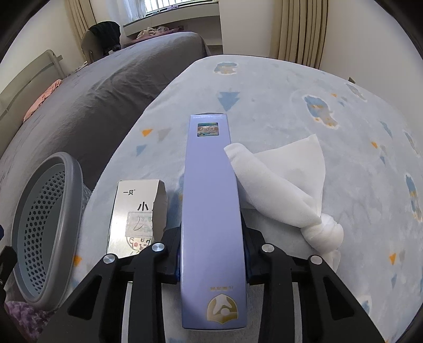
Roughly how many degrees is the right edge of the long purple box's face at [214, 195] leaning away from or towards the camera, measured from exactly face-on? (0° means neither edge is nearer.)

0 degrees.

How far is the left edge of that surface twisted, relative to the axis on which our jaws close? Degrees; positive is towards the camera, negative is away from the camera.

-1

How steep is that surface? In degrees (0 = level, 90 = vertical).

4 degrees.

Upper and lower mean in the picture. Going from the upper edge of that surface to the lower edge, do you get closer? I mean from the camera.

Yes.

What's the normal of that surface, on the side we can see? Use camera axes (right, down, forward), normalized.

(-0.01, -0.56, -0.83)

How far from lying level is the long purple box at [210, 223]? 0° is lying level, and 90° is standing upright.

1 degree.

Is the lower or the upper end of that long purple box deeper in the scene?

Upper.

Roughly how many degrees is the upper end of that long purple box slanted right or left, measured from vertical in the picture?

Left by 2 degrees.

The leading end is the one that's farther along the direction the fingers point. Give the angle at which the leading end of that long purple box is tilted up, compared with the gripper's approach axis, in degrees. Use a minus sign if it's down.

43

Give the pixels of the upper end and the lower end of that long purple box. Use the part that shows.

[207, 113] and [215, 330]

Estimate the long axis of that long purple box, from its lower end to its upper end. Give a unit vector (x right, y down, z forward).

(-0.04, -0.82, 0.58)

